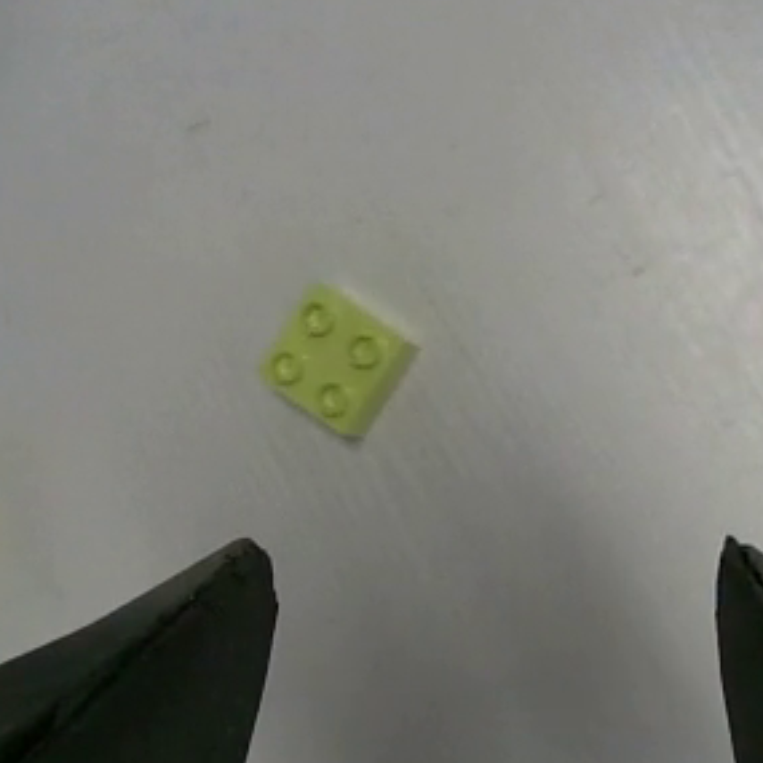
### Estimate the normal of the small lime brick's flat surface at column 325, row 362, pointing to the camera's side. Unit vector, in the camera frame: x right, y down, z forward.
(-0.28, -0.02, -0.96)

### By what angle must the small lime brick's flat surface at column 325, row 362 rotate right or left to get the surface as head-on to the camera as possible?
Turn it right by 19°

